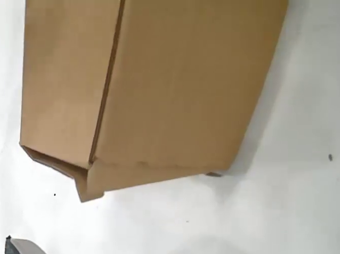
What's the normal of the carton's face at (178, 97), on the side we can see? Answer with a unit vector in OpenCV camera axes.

[0.72, 0.08, -0.69]

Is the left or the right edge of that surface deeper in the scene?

Right.

